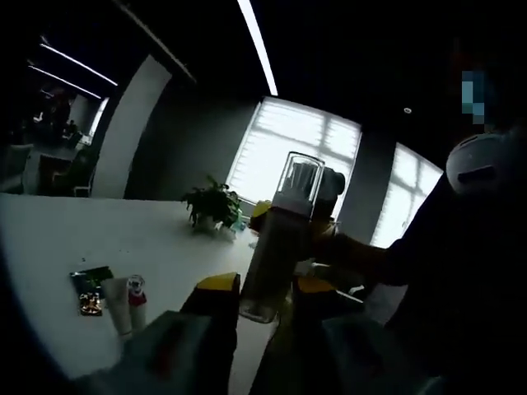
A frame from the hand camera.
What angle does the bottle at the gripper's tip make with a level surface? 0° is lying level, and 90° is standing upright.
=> 81 degrees.
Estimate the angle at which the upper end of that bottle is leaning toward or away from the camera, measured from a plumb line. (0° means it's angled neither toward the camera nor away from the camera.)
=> Away from the camera by 8 degrees.
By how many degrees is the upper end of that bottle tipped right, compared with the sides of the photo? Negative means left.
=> 17
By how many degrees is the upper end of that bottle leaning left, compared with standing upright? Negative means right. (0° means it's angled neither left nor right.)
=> 5
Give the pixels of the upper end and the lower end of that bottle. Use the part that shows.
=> (307, 155) and (255, 321)
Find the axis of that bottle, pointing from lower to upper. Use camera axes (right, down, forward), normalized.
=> (0.30, -0.95, 0.11)
